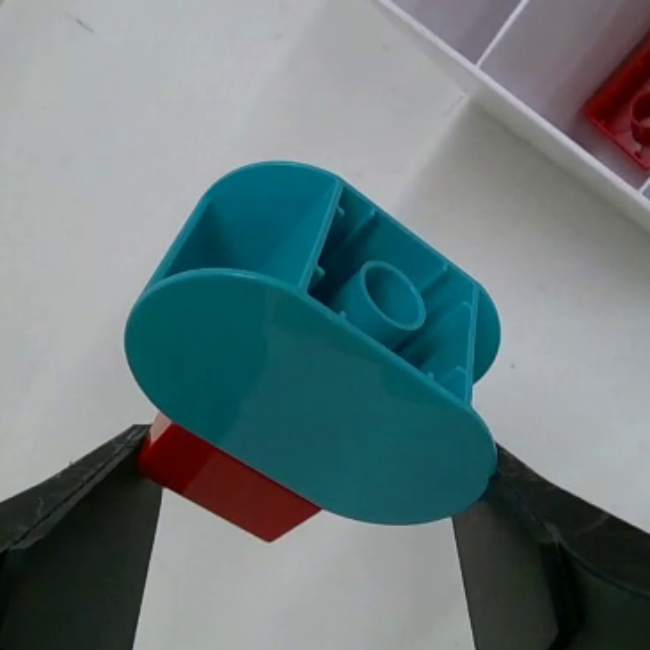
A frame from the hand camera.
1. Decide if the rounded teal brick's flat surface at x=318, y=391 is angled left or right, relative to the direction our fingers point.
left
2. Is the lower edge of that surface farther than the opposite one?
yes
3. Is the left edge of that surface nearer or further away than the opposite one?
further away
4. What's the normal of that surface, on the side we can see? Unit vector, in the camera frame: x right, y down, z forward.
[-0.21, 0.64, -0.74]
